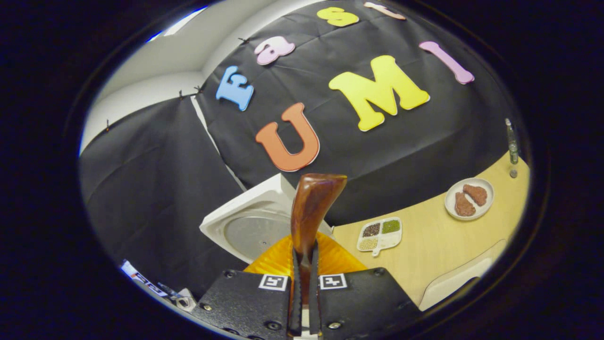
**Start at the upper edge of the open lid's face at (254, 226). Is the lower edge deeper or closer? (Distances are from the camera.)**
Deeper.

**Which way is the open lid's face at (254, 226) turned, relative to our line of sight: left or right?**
Left.

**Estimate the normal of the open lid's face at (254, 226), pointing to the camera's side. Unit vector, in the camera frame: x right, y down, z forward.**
(-0.08, 0.40, -0.92)

